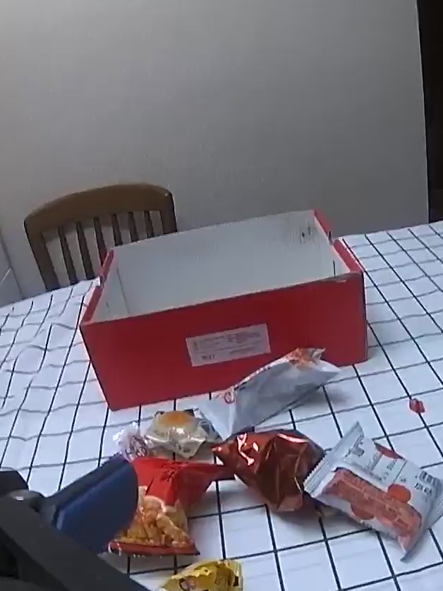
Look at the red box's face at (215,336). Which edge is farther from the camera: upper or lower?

lower

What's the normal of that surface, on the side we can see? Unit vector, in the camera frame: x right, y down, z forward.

(0.05, 0.49, -0.87)

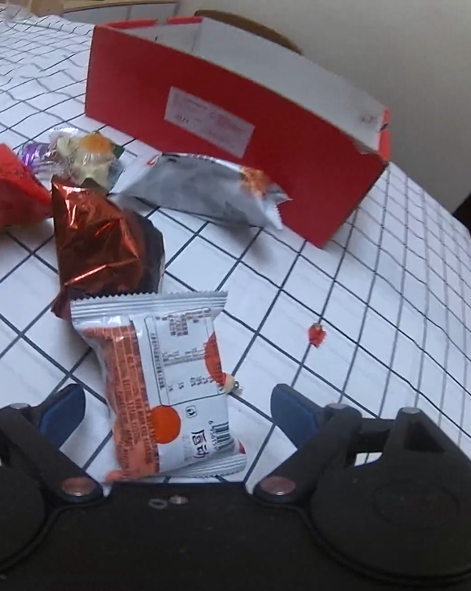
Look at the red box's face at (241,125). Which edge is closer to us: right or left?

right

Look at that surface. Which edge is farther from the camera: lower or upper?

lower

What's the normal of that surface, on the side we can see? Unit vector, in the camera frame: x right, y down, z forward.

(-0.45, 0.68, -0.58)

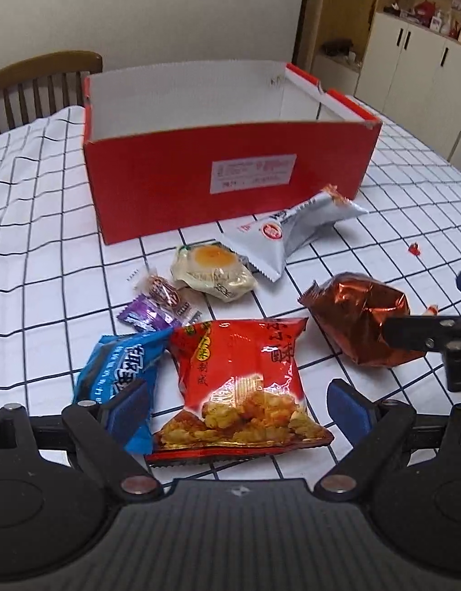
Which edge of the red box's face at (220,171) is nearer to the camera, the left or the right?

left

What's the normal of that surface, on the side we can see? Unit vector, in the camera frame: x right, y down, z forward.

(0.33, 0.80, -0.50)

